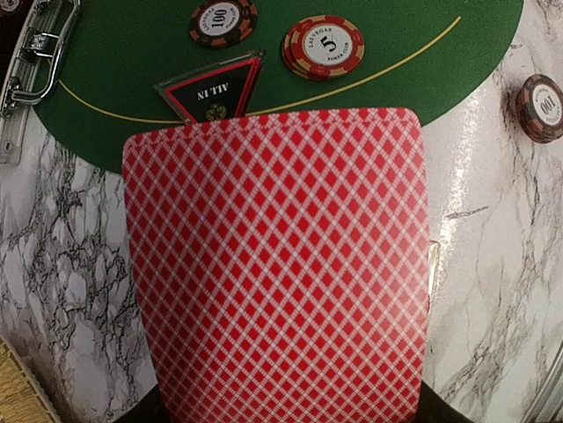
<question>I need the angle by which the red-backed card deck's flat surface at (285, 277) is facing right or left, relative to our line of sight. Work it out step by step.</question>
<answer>Normal (right, down, forward): [-0.07, 0.04, -1.00]
Result: 3 degrees left</answer>
